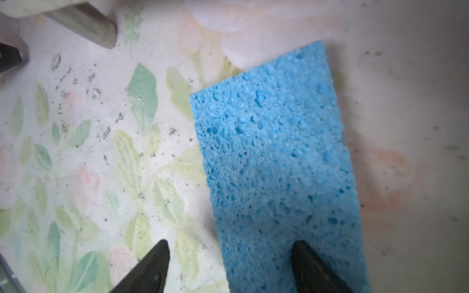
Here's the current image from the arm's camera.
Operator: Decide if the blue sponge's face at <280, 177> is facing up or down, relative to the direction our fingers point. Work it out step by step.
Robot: Normal (right, down, forward): [-0.26, -0.05, -0.96]
Fingers: [-0.03, -0.41, 0.91]
Result: Up.
